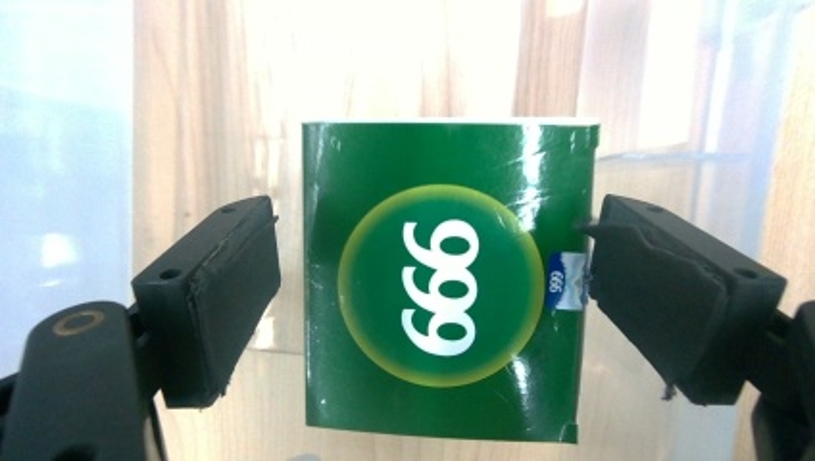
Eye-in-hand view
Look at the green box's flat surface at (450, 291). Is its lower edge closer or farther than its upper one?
farther
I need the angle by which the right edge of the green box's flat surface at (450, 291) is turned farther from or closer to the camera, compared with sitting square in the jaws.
3 degrees closer
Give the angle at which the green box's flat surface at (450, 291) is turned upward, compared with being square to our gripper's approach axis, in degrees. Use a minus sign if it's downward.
12
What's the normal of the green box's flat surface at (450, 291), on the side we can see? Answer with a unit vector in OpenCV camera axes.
(-0.06, 0.10, -0.99)
